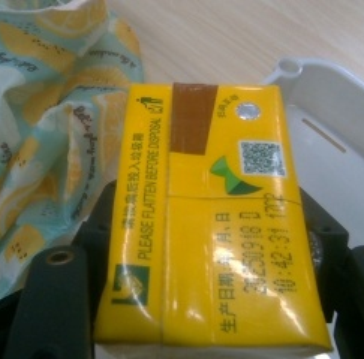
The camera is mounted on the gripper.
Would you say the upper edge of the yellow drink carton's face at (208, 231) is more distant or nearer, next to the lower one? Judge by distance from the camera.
More distant

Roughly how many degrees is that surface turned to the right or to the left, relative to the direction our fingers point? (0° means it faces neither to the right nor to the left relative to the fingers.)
6 degrees to the left

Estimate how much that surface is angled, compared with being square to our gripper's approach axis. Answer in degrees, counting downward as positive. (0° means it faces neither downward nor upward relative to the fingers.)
-45

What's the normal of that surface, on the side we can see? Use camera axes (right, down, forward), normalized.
(-0.03, -0.46, -0.89)

